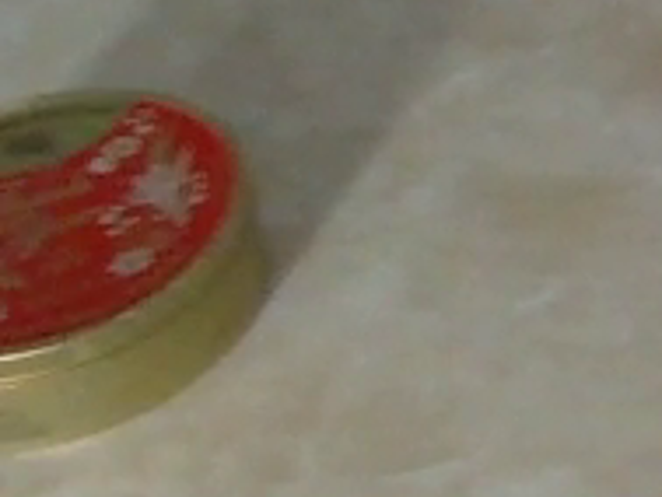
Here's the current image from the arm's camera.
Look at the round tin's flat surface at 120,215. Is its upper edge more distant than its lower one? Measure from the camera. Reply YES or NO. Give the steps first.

Normal (right, down, forward): x=-0.16, y=-0.65, z=-0.74
Result: YES

